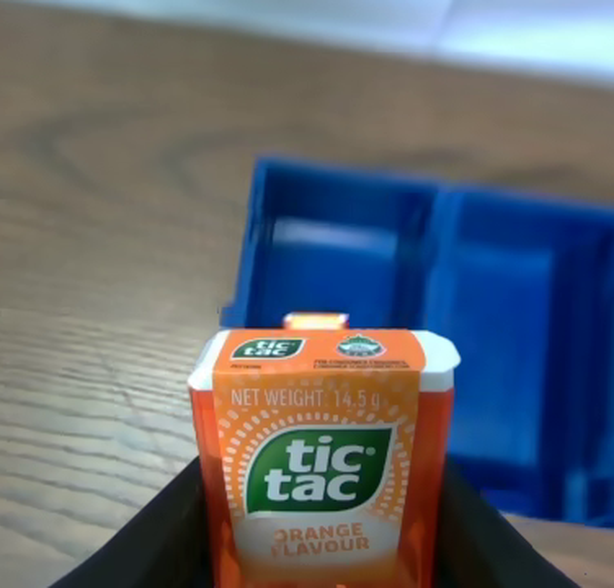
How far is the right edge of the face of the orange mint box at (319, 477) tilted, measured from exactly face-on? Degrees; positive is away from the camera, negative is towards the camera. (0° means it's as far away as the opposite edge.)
-1

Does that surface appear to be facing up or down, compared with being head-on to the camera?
down

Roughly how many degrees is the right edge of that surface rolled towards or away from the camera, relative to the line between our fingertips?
3° away

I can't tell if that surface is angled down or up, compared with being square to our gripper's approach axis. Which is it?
up

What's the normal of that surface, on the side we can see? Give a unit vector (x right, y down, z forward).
x=-0.03, y=0.27, z=-0.96

